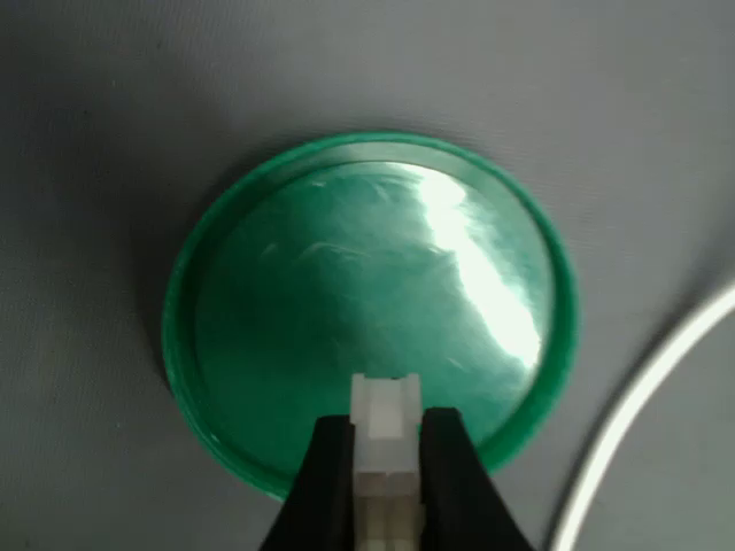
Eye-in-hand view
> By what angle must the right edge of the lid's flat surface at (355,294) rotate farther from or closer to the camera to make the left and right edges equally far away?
Turn it closer to the camera by 2 degrees
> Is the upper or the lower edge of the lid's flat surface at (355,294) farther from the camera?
Lower
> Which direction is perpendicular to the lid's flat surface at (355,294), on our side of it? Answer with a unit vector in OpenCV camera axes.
x=0.05, y=0.34, z=-0.94
